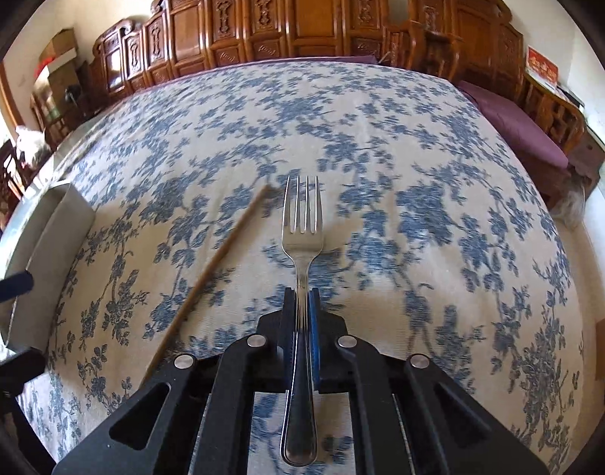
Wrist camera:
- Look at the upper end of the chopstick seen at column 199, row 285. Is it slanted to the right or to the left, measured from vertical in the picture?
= right
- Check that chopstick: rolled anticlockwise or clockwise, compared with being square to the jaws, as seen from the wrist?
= clockwise
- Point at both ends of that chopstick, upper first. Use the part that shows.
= column 269, row 185 and column 141, row 388
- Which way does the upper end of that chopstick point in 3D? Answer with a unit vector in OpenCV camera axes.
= x=0.42, y=-0.77, z=0.49
